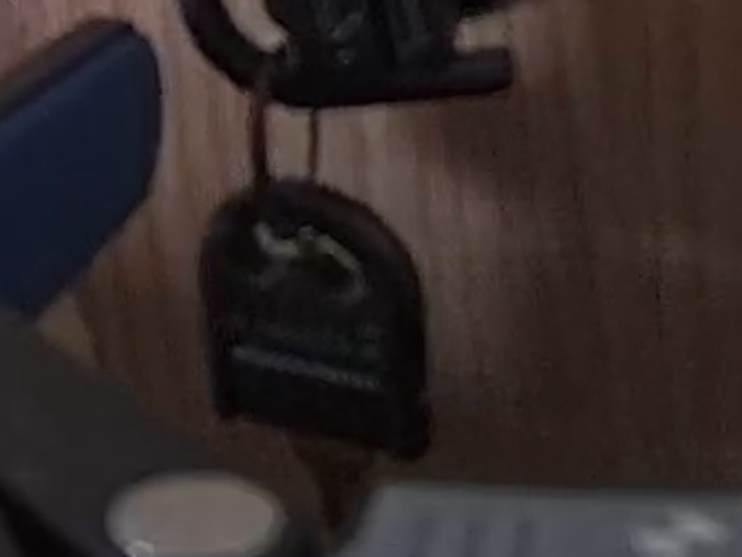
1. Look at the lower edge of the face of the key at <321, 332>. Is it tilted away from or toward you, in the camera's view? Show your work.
Normal (right, down, forward): [-0.26, 0.45, -0.86]
Result: Away from me.
